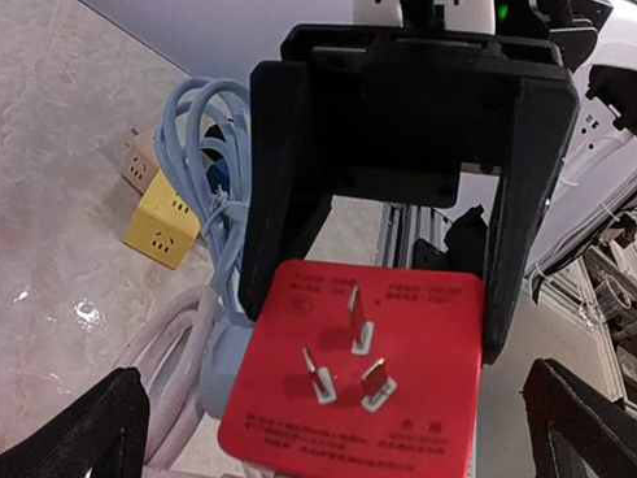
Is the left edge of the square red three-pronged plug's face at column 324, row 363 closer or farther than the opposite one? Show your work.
Normal (right, down, forward): x=-0.19, y=-0.59, z=-0.78
Result: farther

